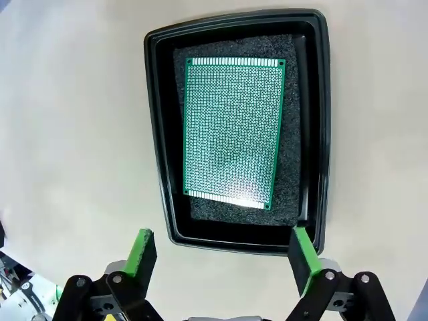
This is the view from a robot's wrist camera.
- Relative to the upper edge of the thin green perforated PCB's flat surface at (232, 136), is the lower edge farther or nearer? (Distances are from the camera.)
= farther
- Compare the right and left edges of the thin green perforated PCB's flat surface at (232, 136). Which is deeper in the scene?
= left
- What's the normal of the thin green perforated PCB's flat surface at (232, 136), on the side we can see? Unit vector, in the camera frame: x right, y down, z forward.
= [-0.29, 0.25, -0.92]
